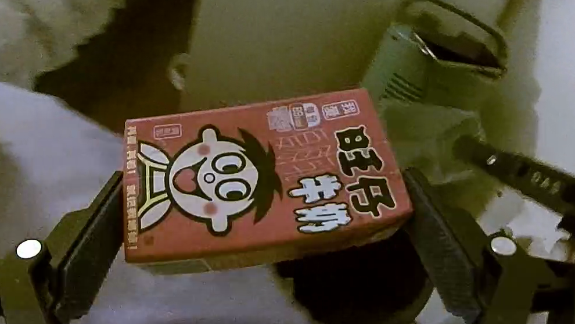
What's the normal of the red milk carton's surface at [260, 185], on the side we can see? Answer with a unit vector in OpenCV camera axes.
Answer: (0.06, -0.42, -0.91)
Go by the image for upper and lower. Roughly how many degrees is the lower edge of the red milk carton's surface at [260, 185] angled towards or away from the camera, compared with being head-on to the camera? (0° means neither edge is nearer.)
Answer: 21° towards the camera
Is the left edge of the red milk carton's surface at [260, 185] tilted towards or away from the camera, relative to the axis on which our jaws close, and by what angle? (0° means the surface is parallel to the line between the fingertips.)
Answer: 0°
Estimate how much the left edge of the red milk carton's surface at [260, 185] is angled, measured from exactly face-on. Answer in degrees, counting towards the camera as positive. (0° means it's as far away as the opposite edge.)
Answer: 0
